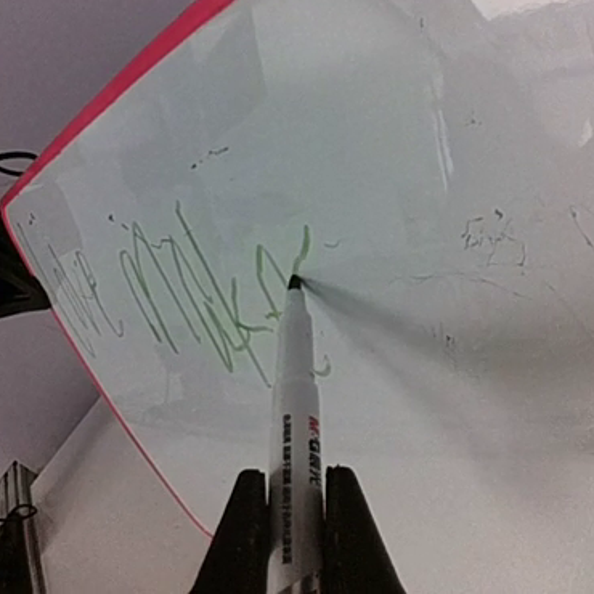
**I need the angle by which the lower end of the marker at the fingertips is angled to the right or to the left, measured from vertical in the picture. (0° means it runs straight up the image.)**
0 degrees

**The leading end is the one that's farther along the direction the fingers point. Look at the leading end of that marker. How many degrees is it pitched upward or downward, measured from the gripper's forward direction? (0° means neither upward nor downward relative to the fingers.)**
Down by 2 degrees

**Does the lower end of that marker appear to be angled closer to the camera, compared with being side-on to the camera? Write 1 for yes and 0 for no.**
1

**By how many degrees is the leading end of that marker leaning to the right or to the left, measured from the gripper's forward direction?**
Left by 1 degree

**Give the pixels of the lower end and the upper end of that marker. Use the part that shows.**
<296, 593> and <294, 276>

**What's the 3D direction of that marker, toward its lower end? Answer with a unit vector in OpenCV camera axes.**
(0.01, 0.54, -0.84)

